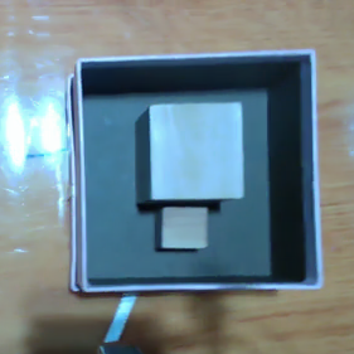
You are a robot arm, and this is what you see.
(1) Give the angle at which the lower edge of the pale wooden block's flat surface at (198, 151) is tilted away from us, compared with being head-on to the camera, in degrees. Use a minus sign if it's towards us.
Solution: -4
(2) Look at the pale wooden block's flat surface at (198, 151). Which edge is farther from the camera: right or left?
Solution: Right.
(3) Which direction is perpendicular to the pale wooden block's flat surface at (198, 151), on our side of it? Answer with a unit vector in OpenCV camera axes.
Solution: x=0.17, y=-0.02, z=-0.99
